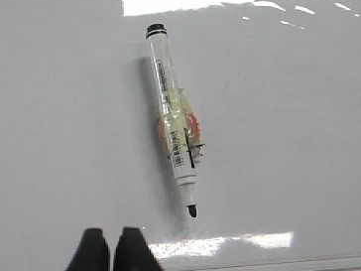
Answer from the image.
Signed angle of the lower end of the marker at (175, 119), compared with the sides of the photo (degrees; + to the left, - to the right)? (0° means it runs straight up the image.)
-12
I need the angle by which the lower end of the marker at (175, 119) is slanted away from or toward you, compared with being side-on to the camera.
15 degrees toward
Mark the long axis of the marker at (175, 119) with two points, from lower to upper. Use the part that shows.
(196, 216) and (155, 24)
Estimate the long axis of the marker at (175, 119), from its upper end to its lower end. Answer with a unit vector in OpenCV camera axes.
[0.20, 0.96, -0.21]
